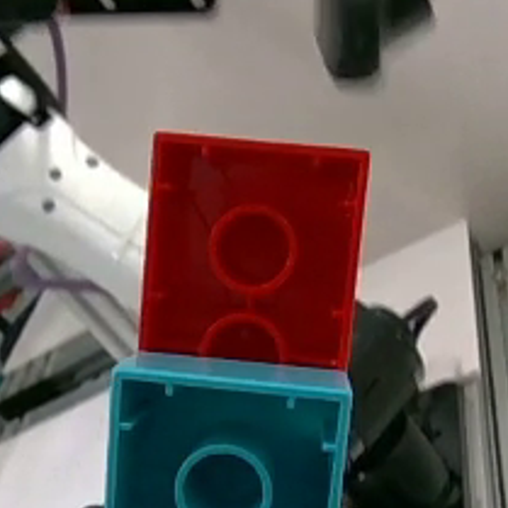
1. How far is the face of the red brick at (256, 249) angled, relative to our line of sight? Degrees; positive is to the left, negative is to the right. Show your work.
Normal (right, down, forward): (-0.10, -0.01, -1.00)
Result: 5
